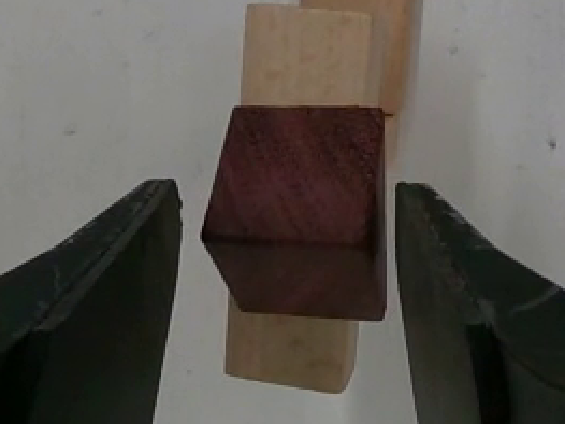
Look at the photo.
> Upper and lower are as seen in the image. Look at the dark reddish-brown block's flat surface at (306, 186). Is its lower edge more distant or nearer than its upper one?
nearer
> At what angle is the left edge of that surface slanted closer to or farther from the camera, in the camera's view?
farther from the camera by 7°
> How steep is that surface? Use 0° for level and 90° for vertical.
38°
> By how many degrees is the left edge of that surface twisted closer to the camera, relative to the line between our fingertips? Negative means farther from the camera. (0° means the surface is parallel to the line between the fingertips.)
-5
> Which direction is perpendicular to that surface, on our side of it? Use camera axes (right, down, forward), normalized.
(-0.13, -0.40, -0.91)
